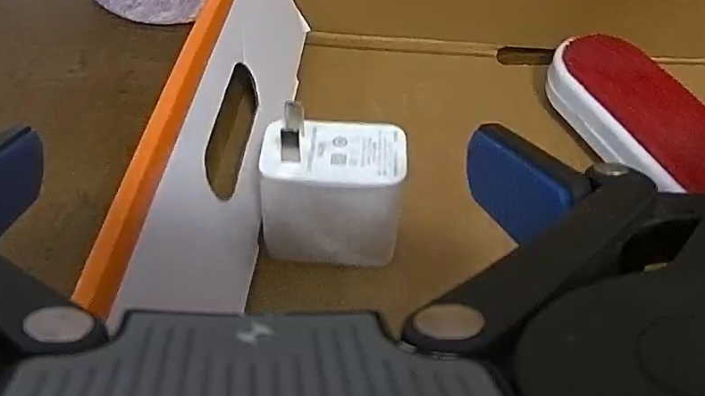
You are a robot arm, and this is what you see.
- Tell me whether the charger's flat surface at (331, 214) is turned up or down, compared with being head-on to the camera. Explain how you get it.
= Normal (right, down, forward): [-0.05, 0.77, -0.64]
Result: down
